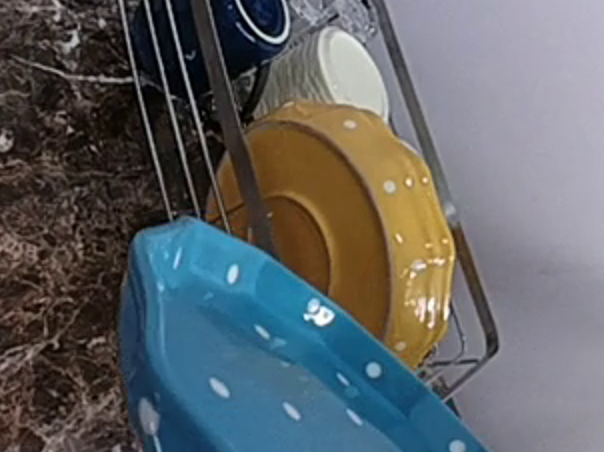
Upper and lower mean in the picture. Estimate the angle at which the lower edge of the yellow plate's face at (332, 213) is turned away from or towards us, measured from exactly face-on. away from us by 11°
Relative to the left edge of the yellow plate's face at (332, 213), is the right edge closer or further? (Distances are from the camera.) closer
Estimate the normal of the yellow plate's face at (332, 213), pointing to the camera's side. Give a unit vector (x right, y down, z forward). [-0.71, 0.15, -0.69]
